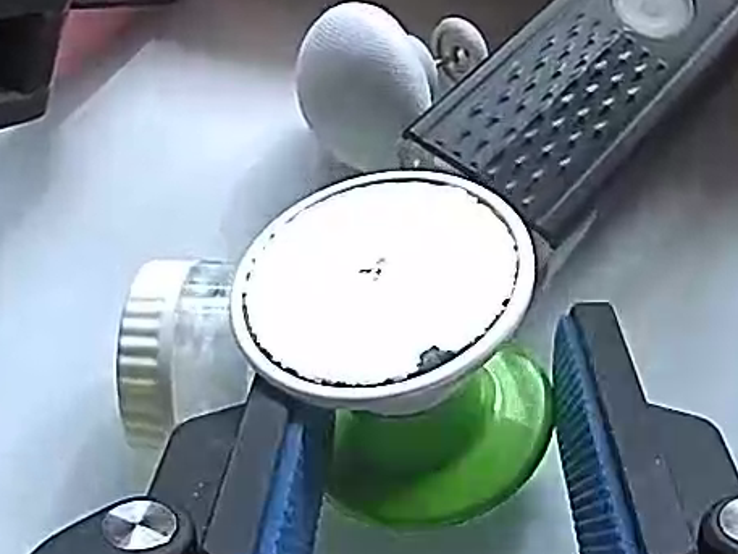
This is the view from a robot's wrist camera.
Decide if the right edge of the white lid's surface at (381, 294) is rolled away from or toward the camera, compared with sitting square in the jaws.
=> Toward
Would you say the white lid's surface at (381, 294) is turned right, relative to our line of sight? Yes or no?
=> No
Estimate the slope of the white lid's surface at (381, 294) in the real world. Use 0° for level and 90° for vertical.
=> 16°
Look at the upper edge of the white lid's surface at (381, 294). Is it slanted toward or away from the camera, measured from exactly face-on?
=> Away
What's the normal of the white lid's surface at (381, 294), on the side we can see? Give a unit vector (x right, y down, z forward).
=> x=-0.21, y=-0.64, z=-0.74
